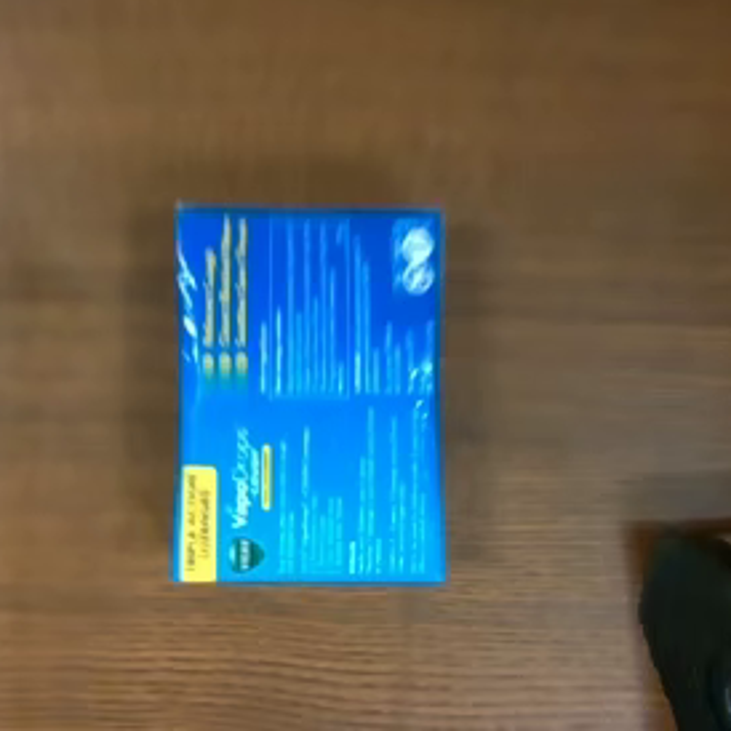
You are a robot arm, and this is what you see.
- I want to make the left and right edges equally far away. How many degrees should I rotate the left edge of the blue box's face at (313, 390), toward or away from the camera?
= Turn it away from the camera by 8°.
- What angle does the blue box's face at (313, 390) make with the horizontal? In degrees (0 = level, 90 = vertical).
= 2°.
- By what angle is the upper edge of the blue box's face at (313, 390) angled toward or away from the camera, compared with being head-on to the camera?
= Toward by 3°.
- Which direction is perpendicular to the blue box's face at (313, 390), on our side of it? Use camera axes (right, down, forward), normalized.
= x=0.19, y=0.02, z=-0.98
